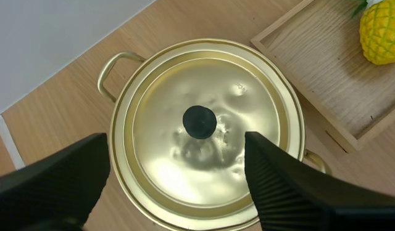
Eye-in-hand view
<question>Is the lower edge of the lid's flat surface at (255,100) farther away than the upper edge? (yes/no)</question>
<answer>No</answer>
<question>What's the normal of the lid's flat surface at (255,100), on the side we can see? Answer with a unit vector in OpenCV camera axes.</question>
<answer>[-0.17, -0.18, -0.97]</answer>
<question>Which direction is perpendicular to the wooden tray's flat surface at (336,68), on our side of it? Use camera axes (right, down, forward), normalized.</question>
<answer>[-0.15, -0.17, -0.97]</answer>
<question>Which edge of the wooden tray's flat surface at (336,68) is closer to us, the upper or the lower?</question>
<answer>Lower</answer>
